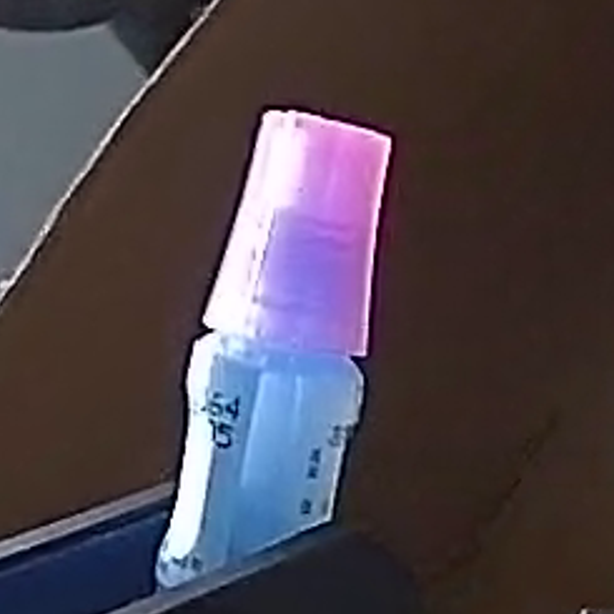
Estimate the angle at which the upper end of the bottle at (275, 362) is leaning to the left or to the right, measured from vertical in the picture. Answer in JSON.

{"direction": "right", "degrees": 13}

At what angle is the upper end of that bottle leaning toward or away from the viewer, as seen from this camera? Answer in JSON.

{"direction": "away", "degrees": 2}

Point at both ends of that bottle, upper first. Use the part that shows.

(334, 118) and (224, 607)

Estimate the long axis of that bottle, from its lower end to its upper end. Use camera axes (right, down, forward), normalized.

x=0.23, y=-0.97, z=0.06

